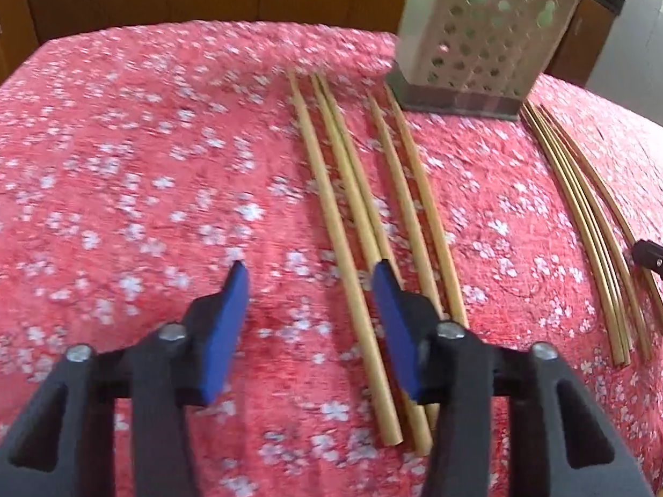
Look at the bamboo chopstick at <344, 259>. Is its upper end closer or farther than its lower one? farther
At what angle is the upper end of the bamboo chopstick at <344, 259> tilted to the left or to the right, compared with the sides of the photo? 16° to the left
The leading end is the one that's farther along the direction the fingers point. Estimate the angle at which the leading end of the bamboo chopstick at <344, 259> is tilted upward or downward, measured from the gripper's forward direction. 35° upward
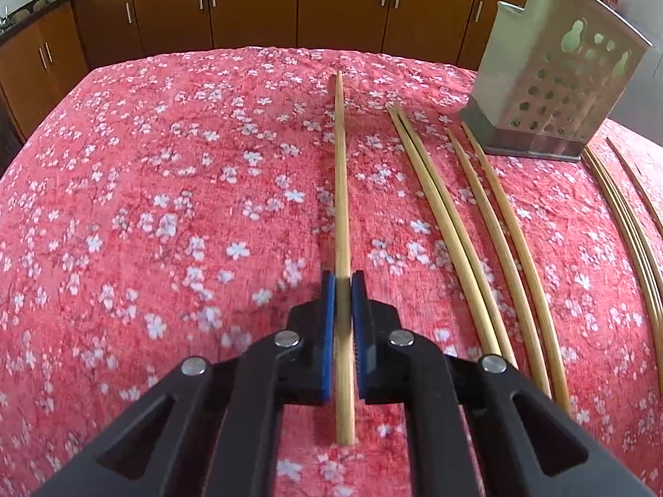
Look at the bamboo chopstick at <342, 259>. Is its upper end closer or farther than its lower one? farther
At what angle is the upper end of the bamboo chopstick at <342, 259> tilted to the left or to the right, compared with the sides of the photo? 1° to the left
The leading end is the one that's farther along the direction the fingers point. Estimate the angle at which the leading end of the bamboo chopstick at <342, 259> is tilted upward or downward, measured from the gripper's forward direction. 36° upward
